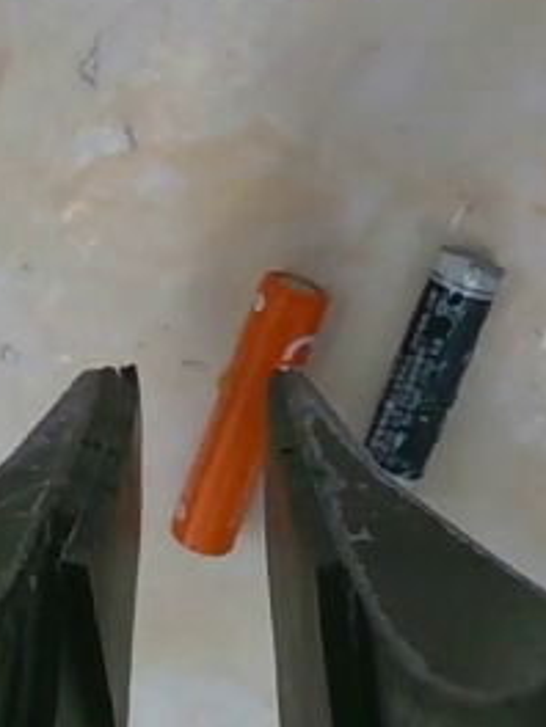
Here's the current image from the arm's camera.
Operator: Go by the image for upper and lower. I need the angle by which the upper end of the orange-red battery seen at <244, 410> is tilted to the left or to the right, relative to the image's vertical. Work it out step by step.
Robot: Ends: upper <293, 274>; lower <193, 550>
Result: Right by 20 degrees.
